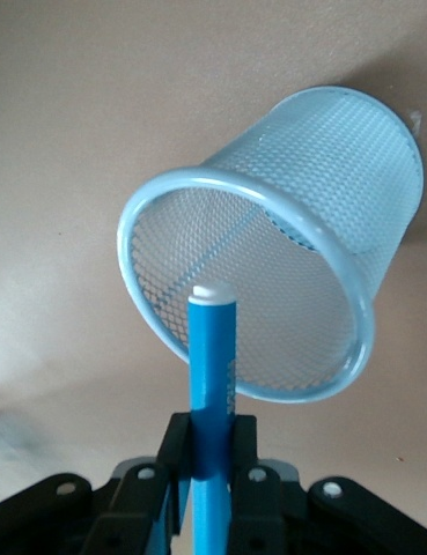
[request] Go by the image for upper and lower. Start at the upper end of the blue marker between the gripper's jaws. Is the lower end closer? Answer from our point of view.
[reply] Nope
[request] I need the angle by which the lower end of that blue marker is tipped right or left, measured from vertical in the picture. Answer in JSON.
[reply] {"direction": "none", "degrees": 0}
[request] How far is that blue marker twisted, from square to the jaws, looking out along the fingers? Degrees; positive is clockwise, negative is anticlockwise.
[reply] 2
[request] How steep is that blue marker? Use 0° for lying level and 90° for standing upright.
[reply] 30 deg
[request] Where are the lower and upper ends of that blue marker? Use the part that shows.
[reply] (211, 554) and (213, 283)
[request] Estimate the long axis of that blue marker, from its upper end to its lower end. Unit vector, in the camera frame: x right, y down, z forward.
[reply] x=-0.01, y=0.99, z=0.11
